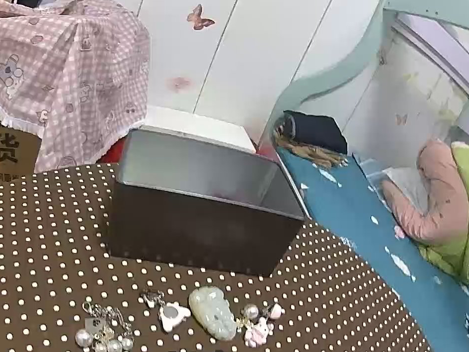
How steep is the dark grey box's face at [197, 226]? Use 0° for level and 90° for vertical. 90 deg
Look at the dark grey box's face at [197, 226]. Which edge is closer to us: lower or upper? upper
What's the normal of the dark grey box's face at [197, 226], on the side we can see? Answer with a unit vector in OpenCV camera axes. (0.15, 0.52, -0.84)
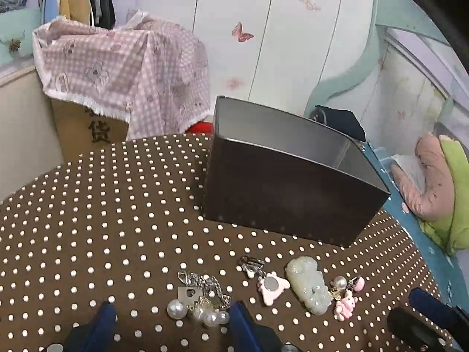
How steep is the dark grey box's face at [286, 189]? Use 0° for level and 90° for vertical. 89 deg
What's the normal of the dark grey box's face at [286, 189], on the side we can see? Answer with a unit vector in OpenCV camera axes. (0.02, 0.58, -0.81)
